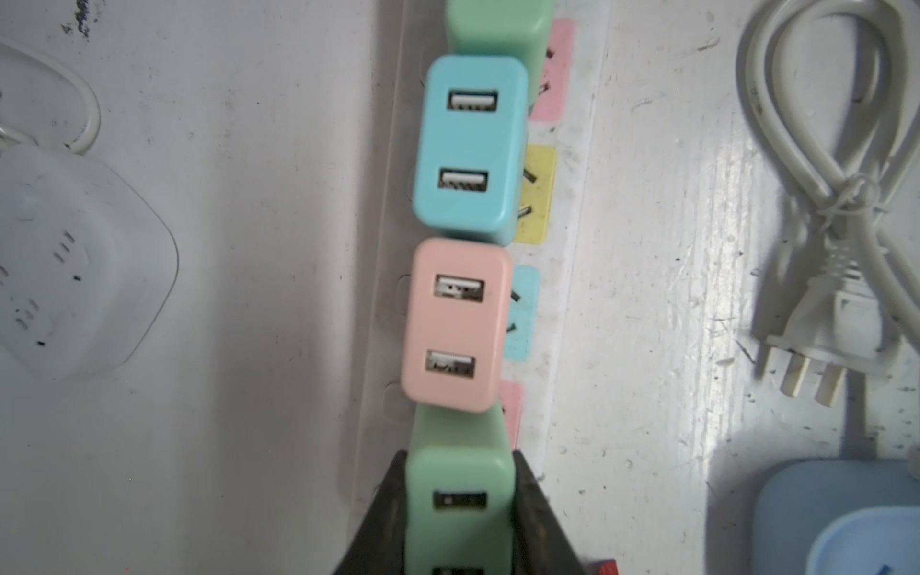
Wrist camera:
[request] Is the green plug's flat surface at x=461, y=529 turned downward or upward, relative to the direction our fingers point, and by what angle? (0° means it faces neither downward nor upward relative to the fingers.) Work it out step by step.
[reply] Normal (right, down, forward): (-0.01, 0.12, -0.99)
Fingers: (-0.02, -0.47, 0.88)
Result: 21° upward
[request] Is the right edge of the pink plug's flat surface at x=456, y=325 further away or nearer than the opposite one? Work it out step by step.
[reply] Normal (right, down, forward): (-0.14, 0.06, -0.99)
Result: nearer
